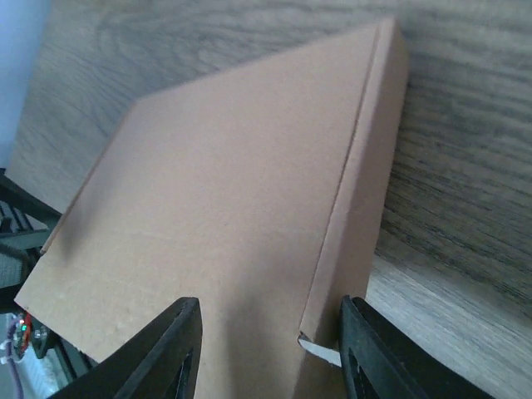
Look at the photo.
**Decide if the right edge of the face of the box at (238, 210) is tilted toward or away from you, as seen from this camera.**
toward

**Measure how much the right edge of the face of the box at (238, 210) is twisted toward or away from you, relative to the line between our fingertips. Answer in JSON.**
{"direction": "toward", "degrees": 33}

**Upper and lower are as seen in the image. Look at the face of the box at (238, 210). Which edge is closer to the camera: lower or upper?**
lower

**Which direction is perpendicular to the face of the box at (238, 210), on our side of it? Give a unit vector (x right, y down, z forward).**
[-0.55, -0.48, -0.69]

